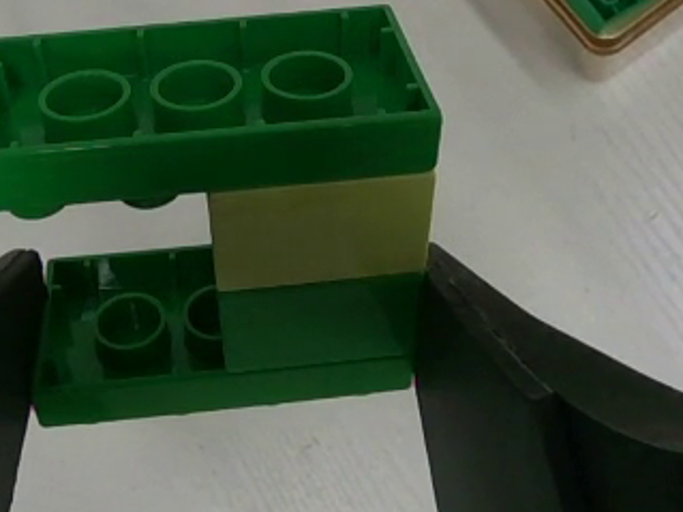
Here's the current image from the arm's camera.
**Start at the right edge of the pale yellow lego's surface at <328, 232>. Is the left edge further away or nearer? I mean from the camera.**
nearer

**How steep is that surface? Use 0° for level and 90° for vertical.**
45°

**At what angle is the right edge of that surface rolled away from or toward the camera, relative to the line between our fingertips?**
5° away

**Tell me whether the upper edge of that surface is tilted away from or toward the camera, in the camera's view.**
toward

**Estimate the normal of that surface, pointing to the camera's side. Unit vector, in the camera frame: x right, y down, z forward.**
[0.17, 0.63, -0.76]

